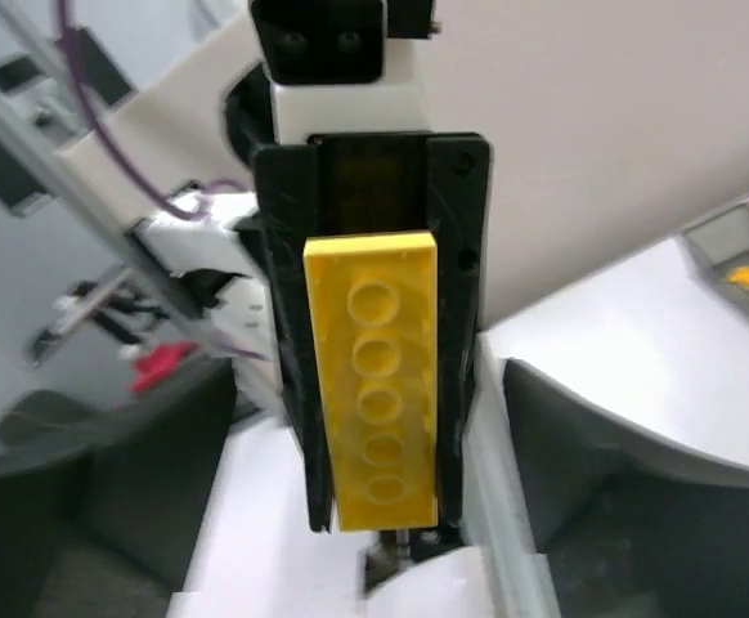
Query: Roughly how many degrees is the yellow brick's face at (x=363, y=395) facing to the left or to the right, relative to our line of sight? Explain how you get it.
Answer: Normal (right, down, forward): (0.04, 0.40, -0.92)
Result: 2° right
